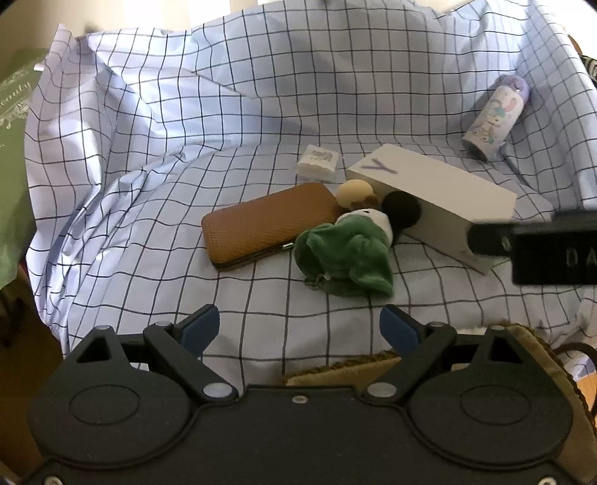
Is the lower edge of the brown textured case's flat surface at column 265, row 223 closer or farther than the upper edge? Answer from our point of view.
Closer.
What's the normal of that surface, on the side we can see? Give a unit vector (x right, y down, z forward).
x=-0.06, y=-0.66, z=-0.75
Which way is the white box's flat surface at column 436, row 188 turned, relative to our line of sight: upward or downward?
Up.
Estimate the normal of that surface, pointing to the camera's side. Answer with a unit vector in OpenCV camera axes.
x=-0.11, y=-0.71, z=-0.70
